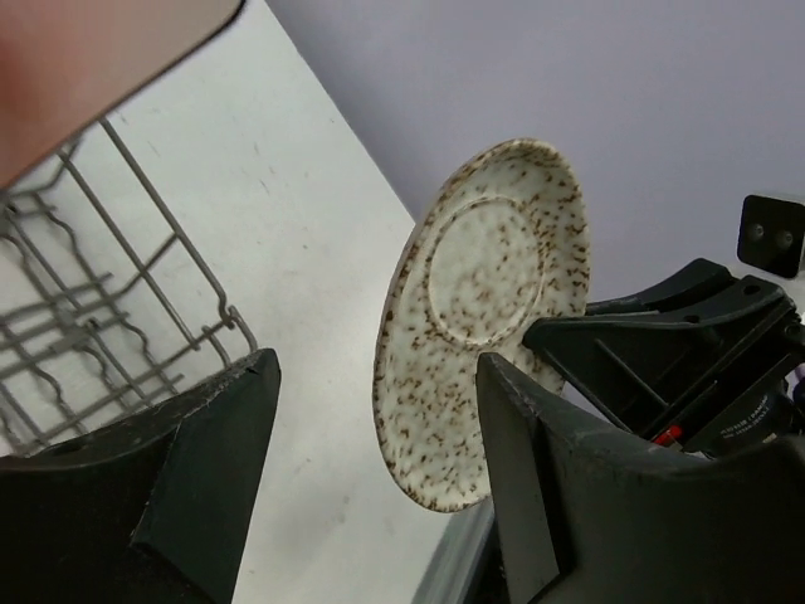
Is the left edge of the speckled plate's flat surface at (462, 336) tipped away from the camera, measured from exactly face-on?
No

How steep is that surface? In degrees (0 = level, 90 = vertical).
41°

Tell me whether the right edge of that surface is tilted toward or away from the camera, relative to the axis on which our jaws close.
Away from the camera

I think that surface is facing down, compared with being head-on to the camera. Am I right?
Yes

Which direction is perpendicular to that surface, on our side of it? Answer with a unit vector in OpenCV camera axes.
[0.48, 0.26, -0.84]

